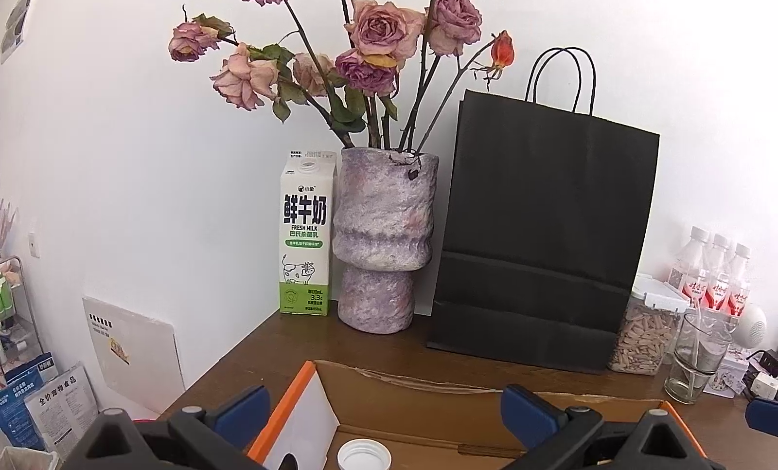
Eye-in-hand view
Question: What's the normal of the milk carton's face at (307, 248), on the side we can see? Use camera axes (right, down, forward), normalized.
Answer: x=0.05, y=0.20, z=-0.98

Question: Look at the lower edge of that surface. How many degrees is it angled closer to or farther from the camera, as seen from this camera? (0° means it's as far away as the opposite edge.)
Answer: 14° farther from the camera

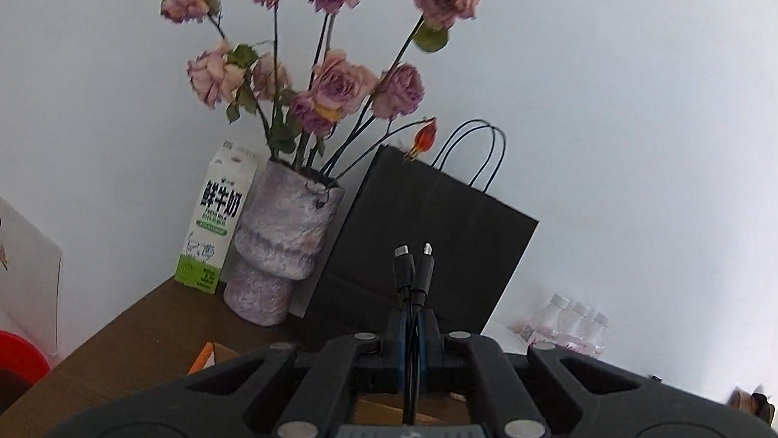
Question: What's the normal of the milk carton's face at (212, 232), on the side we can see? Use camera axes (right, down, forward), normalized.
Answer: x=0.26, y=0.25, z=-0.93

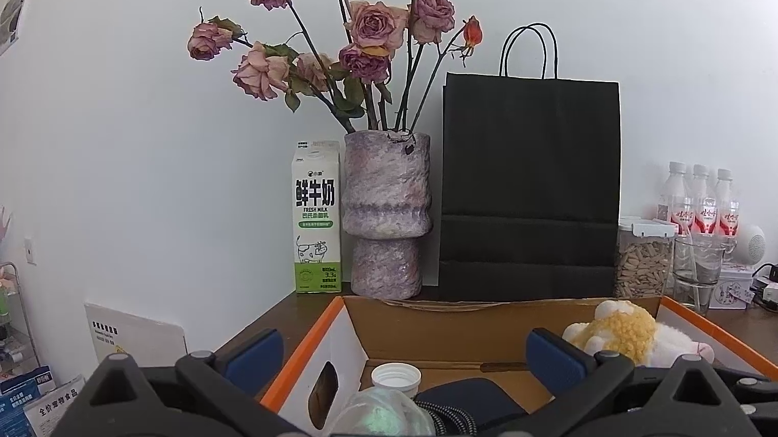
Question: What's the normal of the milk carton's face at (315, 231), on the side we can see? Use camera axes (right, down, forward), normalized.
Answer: x=0.06, y=0.10, z=-0.99

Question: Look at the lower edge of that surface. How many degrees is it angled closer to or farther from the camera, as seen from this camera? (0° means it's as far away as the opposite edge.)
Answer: 8° farther from the camera

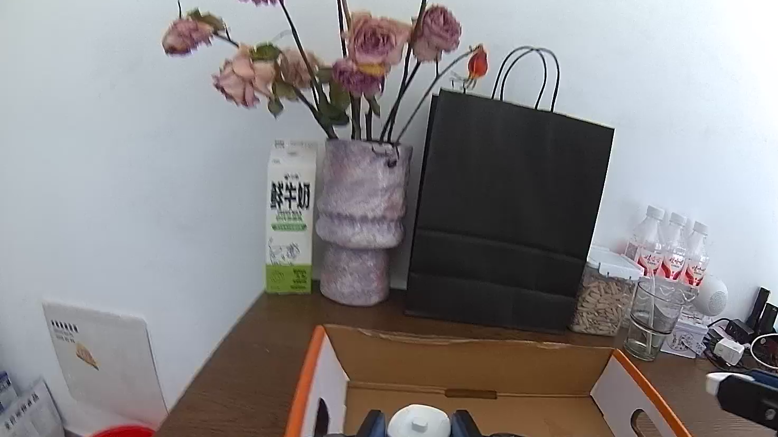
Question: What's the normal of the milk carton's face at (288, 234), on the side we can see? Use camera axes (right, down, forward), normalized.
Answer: x=0.16, y=0.21, z=-0.96

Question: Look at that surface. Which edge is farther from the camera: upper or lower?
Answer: The lower edge

